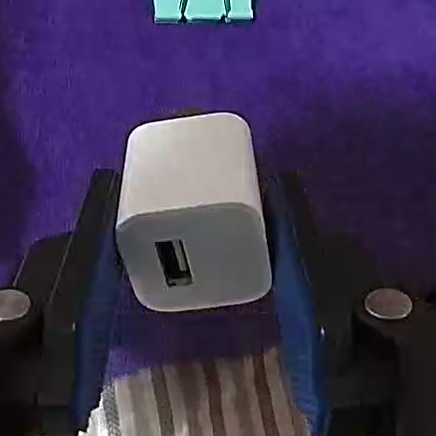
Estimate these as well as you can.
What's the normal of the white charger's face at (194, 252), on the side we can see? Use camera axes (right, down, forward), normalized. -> [0.05, 0.67, -0.74]
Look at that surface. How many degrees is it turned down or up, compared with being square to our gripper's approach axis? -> Down by 10 degrees.
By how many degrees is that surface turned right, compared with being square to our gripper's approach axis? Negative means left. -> 1
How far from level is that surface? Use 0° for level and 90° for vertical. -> 65 degrees.
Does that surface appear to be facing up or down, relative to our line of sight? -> Down.
